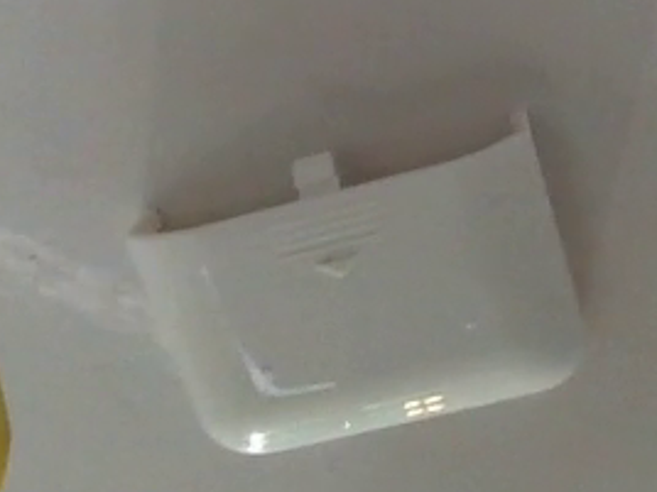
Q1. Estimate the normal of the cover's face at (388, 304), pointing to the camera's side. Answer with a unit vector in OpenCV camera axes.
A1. (0.00, 0.38, -0.92)

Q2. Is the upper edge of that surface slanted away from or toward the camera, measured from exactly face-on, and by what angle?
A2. toward by 26 degrees

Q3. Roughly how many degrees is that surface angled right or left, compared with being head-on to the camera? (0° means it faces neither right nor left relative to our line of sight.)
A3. right by 4 degrees

